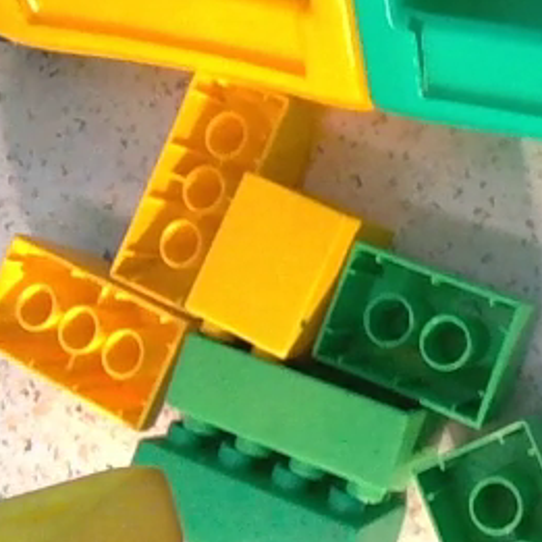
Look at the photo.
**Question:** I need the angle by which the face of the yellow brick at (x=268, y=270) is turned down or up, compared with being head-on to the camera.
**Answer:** 6 degrees up

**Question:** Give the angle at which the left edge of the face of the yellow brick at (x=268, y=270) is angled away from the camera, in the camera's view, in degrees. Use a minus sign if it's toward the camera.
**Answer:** 30

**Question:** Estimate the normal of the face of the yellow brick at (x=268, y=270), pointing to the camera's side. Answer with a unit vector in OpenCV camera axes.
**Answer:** x=-0.50, y=-0.09, z=-0.86

